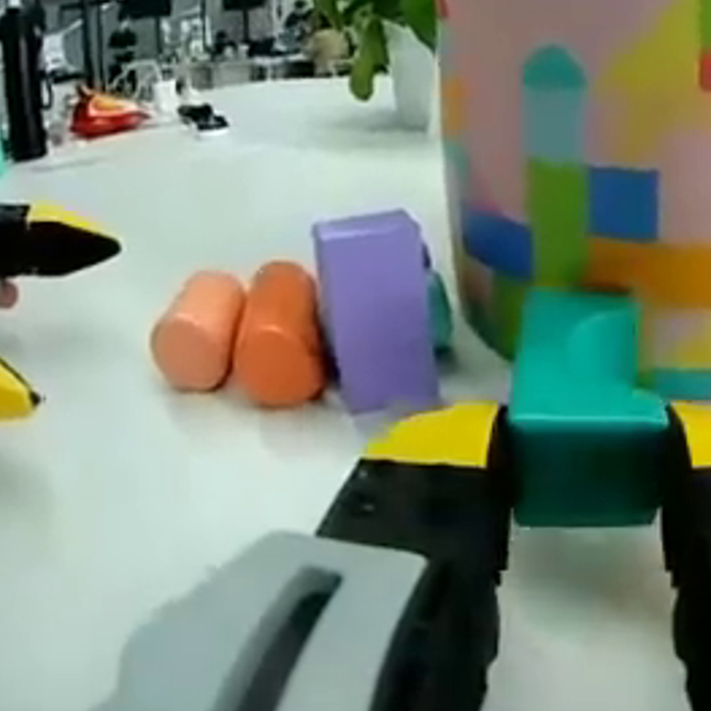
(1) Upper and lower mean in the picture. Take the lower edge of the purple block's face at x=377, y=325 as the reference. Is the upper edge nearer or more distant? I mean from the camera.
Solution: Nearer.
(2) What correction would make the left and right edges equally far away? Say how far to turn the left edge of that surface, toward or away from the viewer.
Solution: Turn it away from the viewer by 8°.
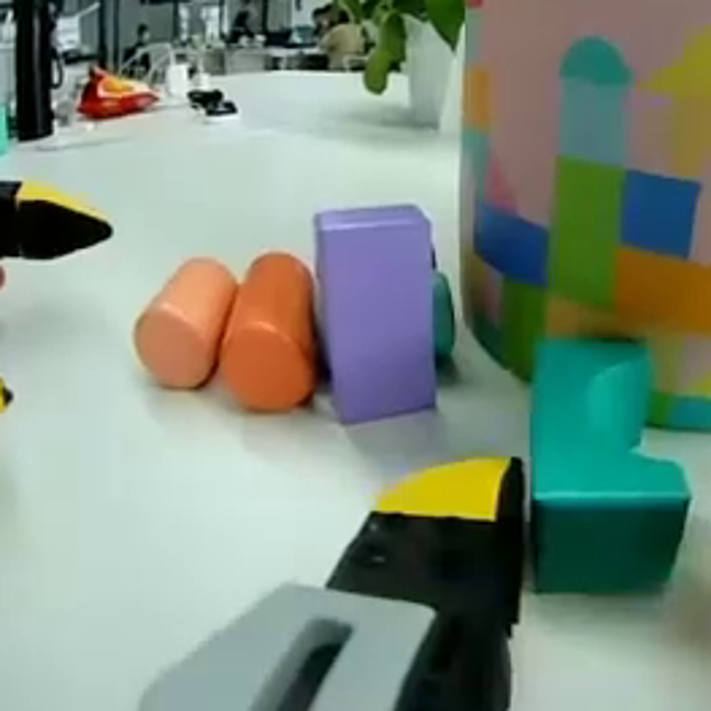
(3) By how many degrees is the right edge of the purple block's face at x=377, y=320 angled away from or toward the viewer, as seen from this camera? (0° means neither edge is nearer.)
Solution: Away from the viewer by 6°.
